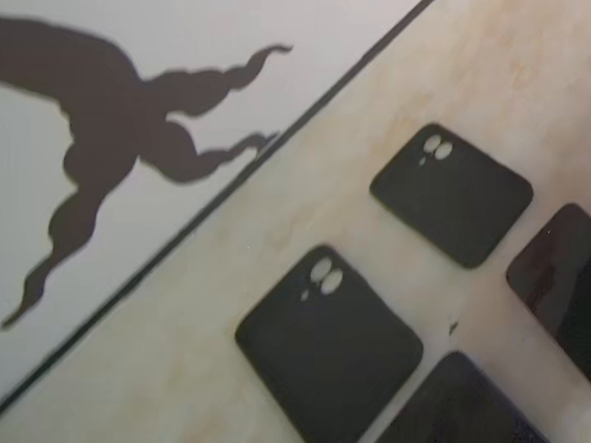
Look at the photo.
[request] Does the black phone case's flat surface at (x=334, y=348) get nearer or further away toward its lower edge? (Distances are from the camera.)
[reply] nearer
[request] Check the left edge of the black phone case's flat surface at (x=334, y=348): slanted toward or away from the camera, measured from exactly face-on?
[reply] away
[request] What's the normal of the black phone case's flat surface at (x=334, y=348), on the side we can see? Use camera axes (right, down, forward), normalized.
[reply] (-0.53, -0.53, -0.66)
